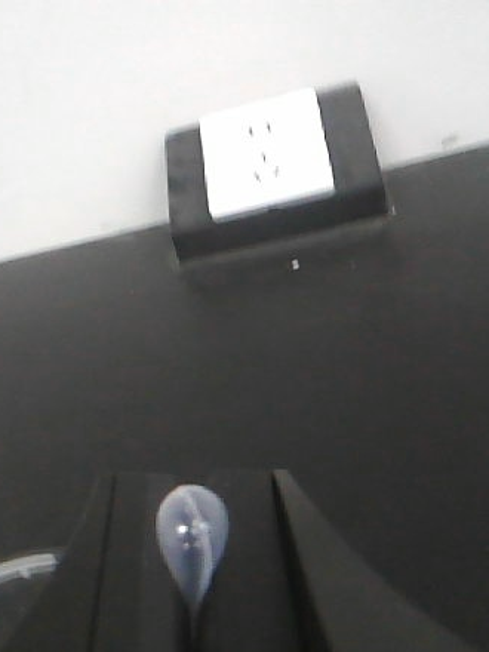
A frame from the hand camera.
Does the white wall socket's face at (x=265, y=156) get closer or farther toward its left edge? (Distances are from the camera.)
Farther
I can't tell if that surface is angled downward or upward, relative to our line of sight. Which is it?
Up
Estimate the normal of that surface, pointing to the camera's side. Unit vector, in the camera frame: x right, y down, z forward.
(-0.24, -0.43, -0.87)
